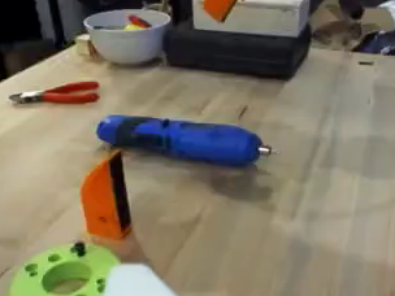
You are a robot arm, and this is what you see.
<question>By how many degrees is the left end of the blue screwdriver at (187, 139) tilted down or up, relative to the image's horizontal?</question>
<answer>8° up</answer>
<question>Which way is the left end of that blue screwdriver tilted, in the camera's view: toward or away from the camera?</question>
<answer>away</answer>
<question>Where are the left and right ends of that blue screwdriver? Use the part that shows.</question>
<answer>(97, 126) and (273, 152)</answer>
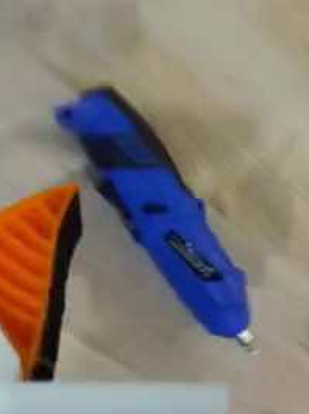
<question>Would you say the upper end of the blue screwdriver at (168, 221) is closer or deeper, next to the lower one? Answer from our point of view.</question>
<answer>closer</answer>
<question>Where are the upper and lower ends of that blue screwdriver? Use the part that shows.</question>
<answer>(85, 91) and (252, 354)</answer>
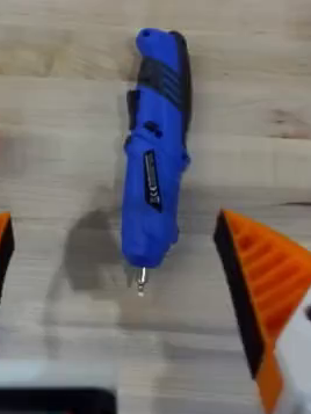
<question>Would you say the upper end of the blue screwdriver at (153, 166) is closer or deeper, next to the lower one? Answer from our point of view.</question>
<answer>deeper</answer>
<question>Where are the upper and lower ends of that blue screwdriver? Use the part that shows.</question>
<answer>(169, 29) and (139, 295)</answer>
